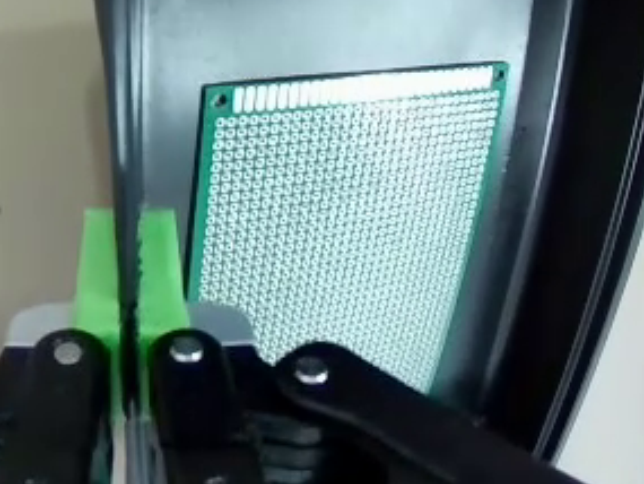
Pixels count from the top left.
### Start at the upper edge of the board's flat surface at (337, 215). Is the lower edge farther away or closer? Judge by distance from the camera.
farther away

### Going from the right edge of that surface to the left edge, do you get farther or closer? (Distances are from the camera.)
closer

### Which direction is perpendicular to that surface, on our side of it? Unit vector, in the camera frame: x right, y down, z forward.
[0.38, 0.54, -0.75]

